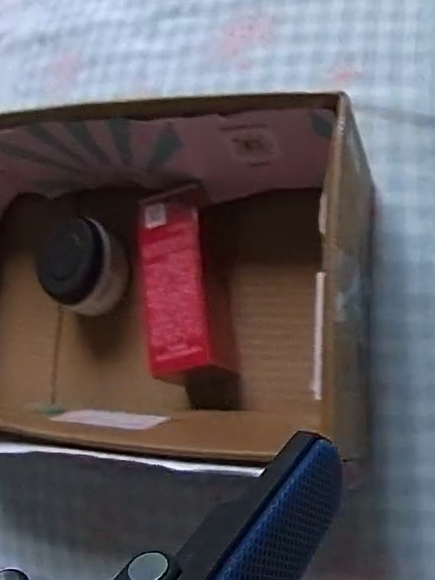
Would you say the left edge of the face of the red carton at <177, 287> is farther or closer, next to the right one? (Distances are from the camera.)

farther

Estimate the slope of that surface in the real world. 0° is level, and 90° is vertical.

2°

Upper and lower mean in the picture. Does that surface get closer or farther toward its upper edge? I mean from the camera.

farther

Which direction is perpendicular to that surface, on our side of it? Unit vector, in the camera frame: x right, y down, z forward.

x=-0.40, y=-0.26, z=-0.88

